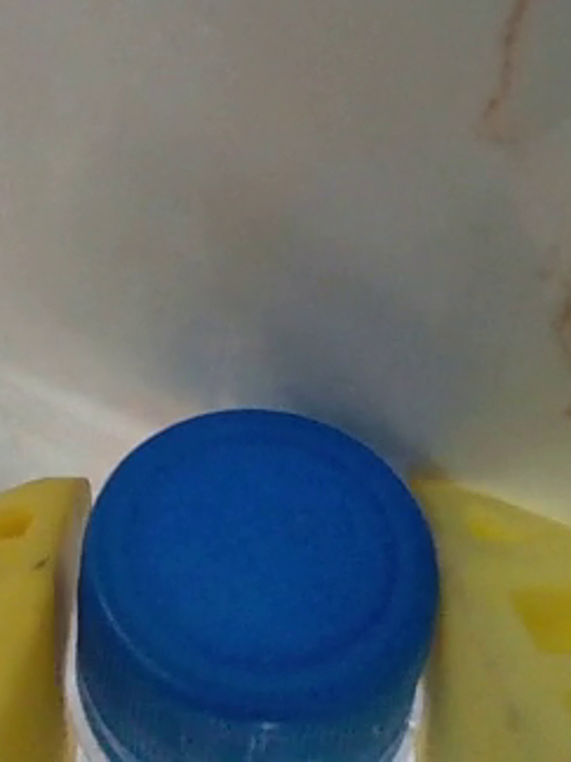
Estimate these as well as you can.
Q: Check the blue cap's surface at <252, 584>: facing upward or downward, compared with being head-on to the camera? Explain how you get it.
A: Normal (right, down, forward): [0.05, -0.53, -0.85]
Result: Upward.
